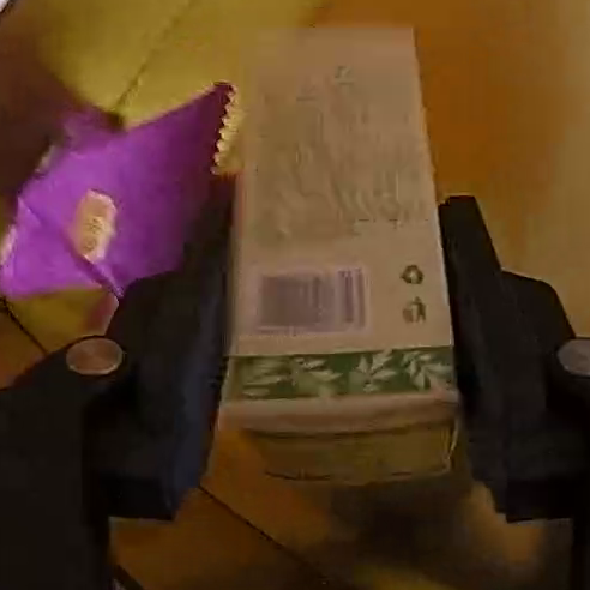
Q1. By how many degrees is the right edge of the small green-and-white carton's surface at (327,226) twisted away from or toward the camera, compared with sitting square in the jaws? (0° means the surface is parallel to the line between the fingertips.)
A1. Toward by 4 deg

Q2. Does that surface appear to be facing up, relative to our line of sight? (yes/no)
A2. Yes

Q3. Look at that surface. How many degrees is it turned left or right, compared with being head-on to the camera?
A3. Left by 5 deg

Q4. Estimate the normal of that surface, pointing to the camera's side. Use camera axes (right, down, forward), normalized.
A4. x=-0.11, y=-0.43, z=-0.90

